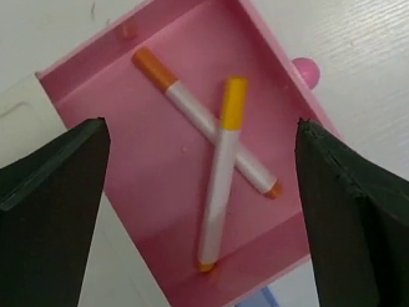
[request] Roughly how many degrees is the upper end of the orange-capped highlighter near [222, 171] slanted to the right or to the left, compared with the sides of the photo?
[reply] To the right by 10°.
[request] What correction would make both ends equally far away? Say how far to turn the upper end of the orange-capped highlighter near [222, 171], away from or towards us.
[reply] Turn it away from us by 15°.
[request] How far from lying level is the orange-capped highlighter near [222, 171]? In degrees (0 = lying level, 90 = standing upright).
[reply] 2°.
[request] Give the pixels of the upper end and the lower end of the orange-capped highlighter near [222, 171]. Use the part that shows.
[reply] [239, 77] and [204, 272]
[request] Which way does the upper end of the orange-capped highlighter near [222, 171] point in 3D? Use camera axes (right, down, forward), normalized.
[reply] (0.17, -0.96, -0.23)
